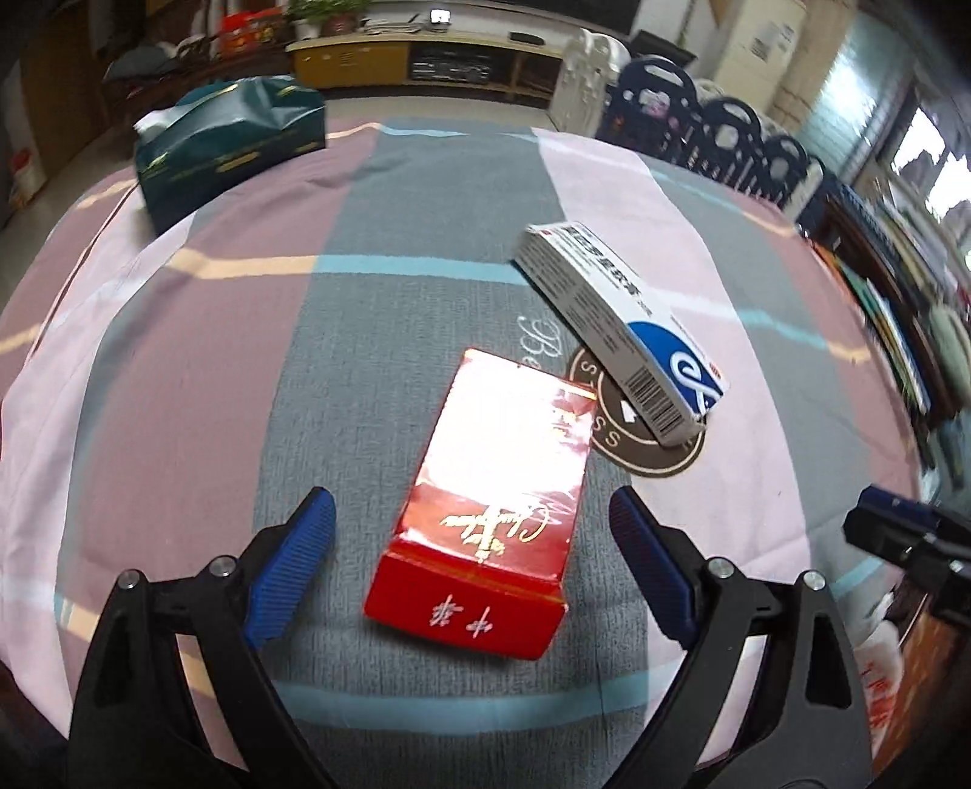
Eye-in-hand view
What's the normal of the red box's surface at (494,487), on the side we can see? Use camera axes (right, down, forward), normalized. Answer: x=0.18, y=-0.56, z=-0.81
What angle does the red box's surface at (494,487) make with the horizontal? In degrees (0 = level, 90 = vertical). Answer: 6°
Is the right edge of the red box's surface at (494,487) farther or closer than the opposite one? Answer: farther
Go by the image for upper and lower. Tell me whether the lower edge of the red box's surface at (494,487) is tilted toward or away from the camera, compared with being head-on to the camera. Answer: toward
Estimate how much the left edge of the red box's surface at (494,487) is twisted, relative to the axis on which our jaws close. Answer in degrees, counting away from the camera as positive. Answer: -7
